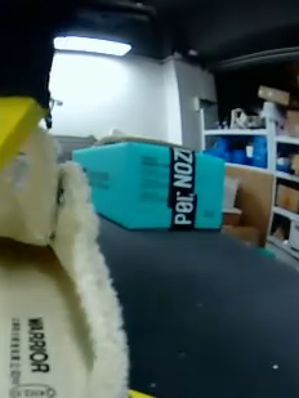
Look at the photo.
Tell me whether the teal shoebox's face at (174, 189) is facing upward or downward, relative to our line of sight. down
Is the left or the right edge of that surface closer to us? the left edge
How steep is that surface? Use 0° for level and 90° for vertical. 88°
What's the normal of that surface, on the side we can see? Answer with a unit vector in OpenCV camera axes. (0.50, 0.15, -0.85)
